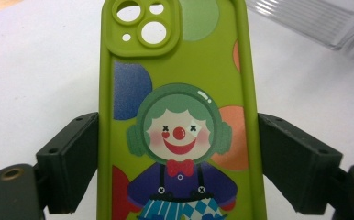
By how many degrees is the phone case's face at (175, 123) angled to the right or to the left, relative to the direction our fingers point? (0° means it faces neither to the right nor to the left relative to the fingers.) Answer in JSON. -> {"direction": "none", "degrees": 0}
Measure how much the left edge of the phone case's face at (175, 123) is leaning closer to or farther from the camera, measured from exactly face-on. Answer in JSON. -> {"direction": "closer", "degrees": 5}
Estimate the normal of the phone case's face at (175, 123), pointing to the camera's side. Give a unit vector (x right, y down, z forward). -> x=0.09, y=-0.13, z=-0.99
